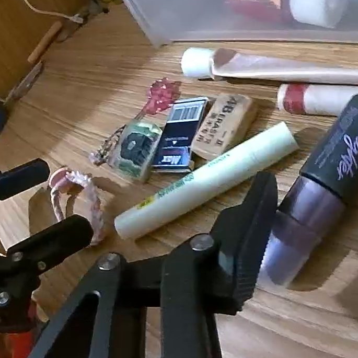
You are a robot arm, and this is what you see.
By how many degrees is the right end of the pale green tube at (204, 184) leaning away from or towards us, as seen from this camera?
towards us by 17°
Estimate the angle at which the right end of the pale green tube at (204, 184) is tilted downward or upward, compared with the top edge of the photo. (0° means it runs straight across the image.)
upward by 30°
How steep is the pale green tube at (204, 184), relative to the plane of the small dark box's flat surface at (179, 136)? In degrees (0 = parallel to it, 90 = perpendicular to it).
0°
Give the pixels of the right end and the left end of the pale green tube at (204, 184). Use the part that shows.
(292, 133) and (117, 234)
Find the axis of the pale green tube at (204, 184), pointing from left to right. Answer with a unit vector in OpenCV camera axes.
x=0.82, y=-0.48, z=-0.32
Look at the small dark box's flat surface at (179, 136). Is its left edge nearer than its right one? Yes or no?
no
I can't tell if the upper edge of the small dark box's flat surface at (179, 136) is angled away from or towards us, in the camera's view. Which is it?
away from us
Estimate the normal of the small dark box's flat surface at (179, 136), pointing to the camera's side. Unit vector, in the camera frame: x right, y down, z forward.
x=-0.54, y=-0.44, z=-0.71
